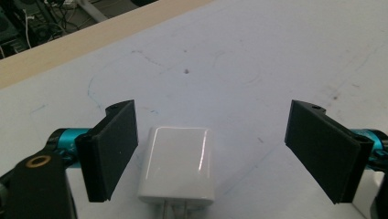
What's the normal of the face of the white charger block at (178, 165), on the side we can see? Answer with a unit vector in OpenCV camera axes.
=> (0.03, -0.59, -0.81)
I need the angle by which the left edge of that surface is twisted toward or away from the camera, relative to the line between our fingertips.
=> 2° toward.
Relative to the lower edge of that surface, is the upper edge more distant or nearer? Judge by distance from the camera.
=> More distant.
